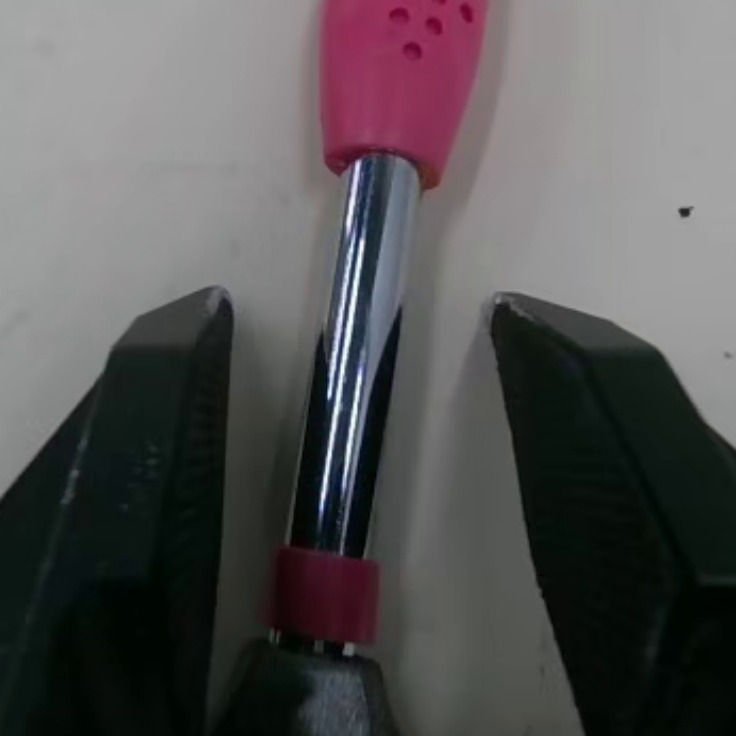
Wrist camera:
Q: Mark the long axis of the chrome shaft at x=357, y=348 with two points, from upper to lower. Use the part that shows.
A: x=389, y=154 and x=324, y=551
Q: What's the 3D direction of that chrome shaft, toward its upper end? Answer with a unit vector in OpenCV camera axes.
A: (0.15, -0.94, 0.31)
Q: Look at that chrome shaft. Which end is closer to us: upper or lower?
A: The lower end
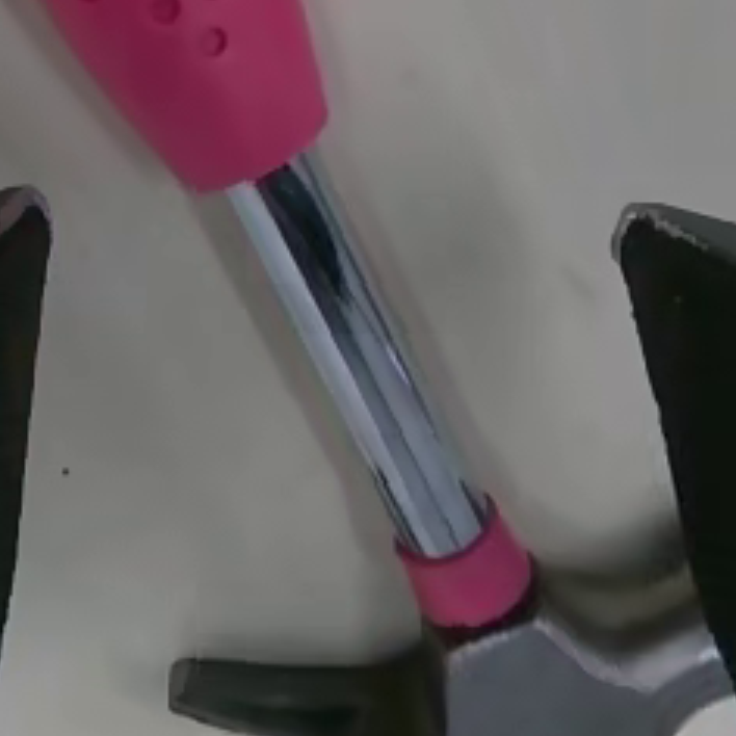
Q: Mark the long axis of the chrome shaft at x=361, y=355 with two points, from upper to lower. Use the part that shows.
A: x=270, y=169 and x=457, y=553
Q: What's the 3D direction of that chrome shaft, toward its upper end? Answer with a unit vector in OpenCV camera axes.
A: (-0.39, -0.81, -0.44)
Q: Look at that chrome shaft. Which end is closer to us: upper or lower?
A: The upper end
